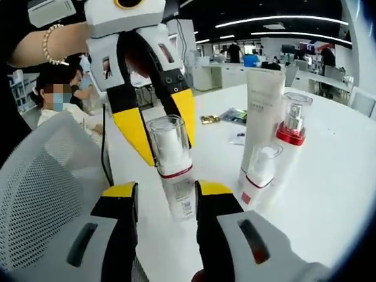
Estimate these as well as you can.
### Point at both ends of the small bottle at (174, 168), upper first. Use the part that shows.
(164, 116) and (185, 219)

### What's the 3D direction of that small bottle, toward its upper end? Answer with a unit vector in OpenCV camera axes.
[-0.14, -0.91, -0.39]

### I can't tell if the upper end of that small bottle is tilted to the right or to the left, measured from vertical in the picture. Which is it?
left

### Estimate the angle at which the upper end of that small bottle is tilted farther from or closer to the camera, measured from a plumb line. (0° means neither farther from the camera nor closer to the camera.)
10° farther

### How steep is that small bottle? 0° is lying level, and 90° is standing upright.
80°

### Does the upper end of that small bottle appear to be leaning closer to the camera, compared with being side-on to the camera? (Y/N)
Y

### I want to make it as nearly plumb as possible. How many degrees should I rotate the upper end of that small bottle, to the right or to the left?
turn it 2° right

